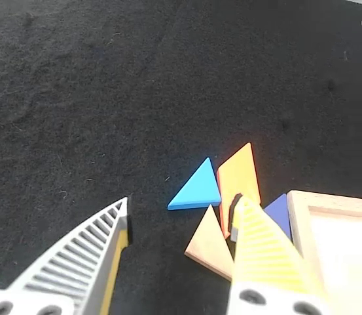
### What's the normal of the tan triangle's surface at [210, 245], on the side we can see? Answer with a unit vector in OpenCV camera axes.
(0.16, -0.47, -0.87)

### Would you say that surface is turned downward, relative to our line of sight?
no

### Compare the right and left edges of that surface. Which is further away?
right

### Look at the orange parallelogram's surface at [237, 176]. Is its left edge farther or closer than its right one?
closer

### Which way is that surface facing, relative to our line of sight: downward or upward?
up

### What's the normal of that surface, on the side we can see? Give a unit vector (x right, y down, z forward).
(0.16, -0.50, -0.85)

